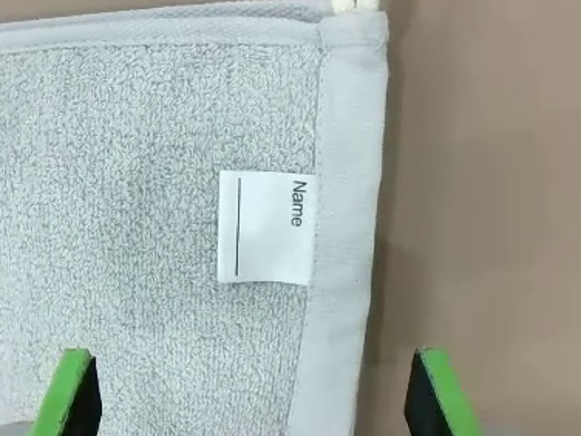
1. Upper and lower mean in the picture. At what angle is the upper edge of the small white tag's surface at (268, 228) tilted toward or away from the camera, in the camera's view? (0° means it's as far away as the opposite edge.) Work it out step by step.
Normal (right, down, forward): x=-0.19, y=0.22, z=-0.95
Result: 14° toward
